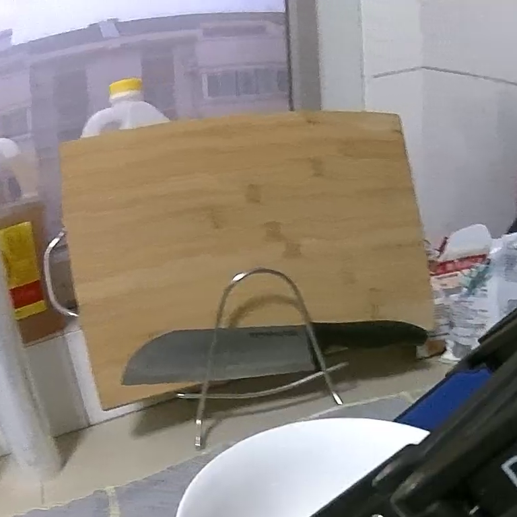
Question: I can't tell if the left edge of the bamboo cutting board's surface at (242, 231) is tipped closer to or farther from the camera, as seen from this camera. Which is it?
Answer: Closer.

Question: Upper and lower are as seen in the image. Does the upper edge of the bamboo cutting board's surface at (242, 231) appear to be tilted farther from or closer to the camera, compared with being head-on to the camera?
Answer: Farther.

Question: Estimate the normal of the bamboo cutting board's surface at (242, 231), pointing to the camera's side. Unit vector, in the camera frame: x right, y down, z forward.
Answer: x=0.27, y=-0.15, z=-0.95

